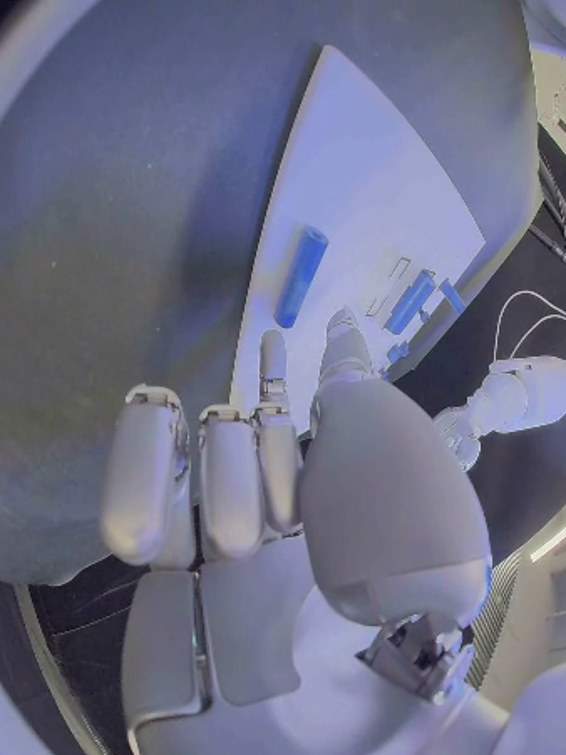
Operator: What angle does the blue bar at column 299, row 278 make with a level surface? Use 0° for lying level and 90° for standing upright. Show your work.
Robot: Ends: upper column 318, row 230; lower column 280, row 326
Axis, lower to upper (right, down, forward): (0.32, -0.60, -0.73)
Up: (0.47, 0.78, -0.42)
Result: 1 deg
